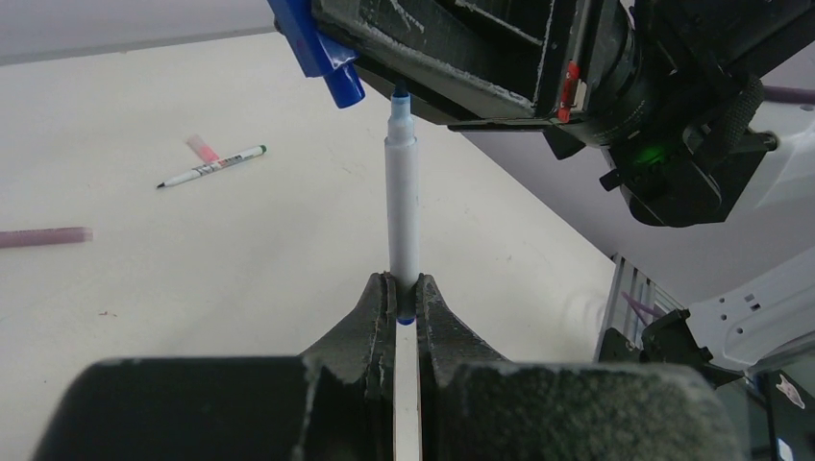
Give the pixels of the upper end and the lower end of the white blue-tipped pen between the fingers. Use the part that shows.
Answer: (399,83) and (405,324)
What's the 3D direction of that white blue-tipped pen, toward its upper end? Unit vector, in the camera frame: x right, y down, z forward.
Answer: (-0.02, -0.90, -0.44)
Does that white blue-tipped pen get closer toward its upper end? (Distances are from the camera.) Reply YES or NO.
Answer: YES
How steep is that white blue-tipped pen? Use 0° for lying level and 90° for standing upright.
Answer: 56°
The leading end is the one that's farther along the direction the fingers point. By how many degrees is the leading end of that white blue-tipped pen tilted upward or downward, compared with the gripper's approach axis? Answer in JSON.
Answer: {"direction": "up", "degrees": 67}
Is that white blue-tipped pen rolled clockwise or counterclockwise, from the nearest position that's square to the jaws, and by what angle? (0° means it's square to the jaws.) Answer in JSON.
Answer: {"direction": "CCW", "degrees": 1}
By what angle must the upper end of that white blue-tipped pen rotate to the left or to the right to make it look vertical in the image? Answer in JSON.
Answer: {"turn": "right", "degrees": 1}
